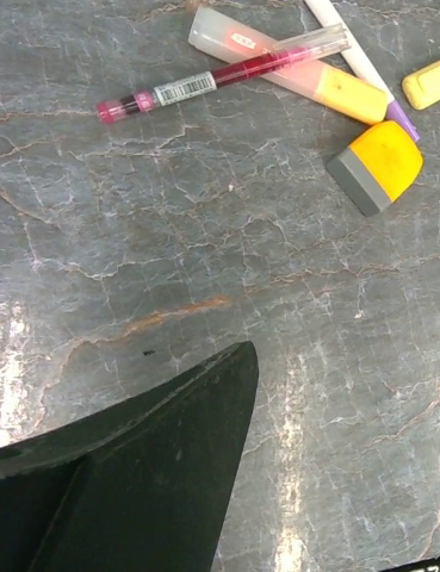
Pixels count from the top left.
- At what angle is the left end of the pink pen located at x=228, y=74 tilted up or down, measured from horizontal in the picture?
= Down by 18 degrees
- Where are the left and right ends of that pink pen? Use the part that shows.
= x=99, y=117 and x=348, y=35
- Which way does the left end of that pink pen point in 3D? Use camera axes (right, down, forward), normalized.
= (-0.89, 0.45, -0.02)
